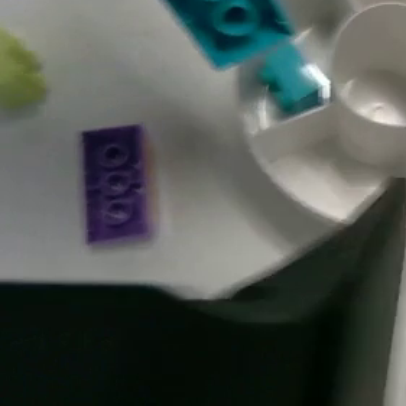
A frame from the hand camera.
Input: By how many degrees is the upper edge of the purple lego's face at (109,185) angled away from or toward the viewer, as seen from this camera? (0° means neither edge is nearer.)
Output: 10° away from the viewer
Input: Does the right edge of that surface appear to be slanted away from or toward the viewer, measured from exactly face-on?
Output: Toward the viewer
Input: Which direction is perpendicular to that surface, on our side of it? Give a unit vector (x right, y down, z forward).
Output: (-0.21, -0.13, -0.97)
